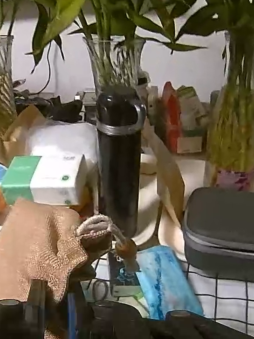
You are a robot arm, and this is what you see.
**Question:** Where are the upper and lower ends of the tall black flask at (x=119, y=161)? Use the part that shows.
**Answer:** (x=118, y=86) and (x=118, y=237)

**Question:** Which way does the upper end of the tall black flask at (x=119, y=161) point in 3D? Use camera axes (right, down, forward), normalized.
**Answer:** [0.01, -0.85, -0.53]

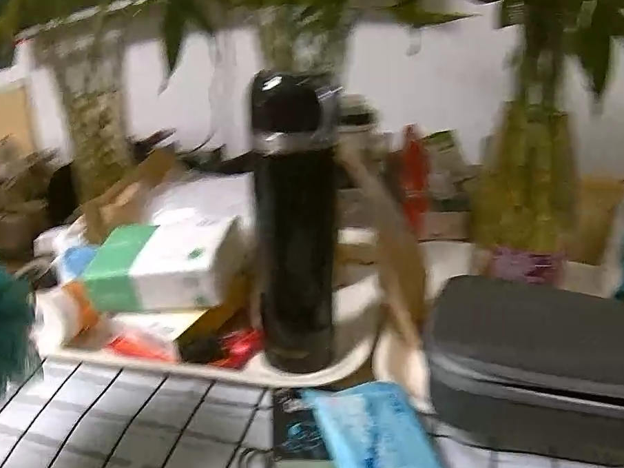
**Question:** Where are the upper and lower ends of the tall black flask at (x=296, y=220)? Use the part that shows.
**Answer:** (x=294, y=70) and (x=300, y=372)

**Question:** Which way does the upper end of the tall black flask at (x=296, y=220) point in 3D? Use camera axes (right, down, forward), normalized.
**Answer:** [-0.01, -0.91, -0.41]

